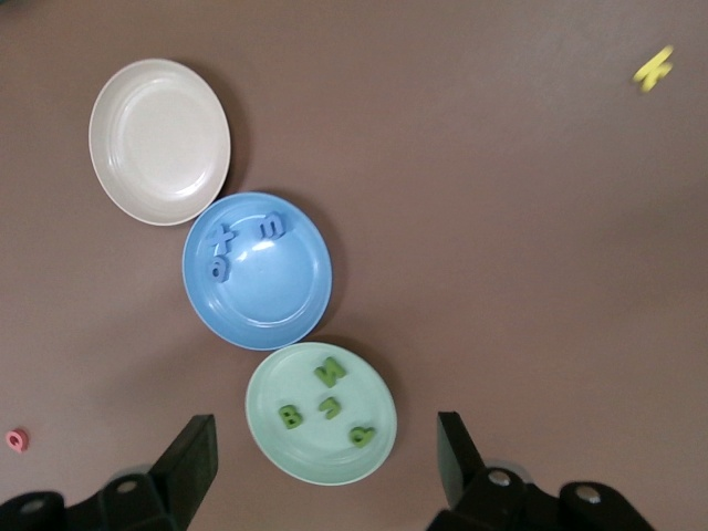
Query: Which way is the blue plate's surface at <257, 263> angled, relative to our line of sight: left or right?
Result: Left
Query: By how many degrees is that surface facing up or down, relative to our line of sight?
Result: 12° down
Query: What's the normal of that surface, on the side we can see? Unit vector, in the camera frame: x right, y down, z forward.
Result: (-0.21, 0.20, -0.96)
